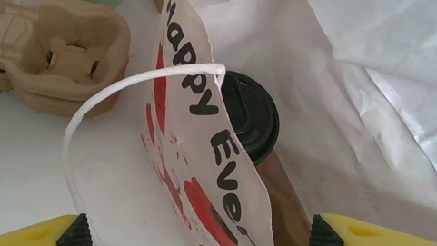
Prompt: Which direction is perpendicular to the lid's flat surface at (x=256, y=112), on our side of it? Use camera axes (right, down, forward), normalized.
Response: [0.31, -0.38, -0.87]

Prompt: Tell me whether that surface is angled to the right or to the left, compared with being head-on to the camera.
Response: to the right

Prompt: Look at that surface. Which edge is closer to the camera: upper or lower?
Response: the lower edge

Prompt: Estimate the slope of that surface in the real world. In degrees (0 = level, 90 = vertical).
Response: 5°

